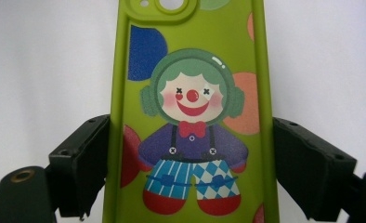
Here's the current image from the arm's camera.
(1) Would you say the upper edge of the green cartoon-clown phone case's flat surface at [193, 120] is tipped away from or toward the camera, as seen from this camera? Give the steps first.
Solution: Normal (right, down, forward): (0.05, -0.20, -0.98)
Result: away
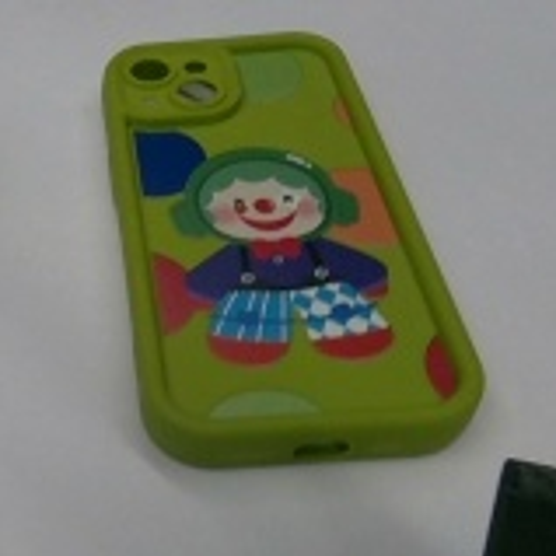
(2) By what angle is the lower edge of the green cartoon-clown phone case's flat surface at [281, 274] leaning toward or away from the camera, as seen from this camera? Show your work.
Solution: Normal (right, down, forward): (0.16, -0.67, -0.72)
Result: toward by 43 degrees
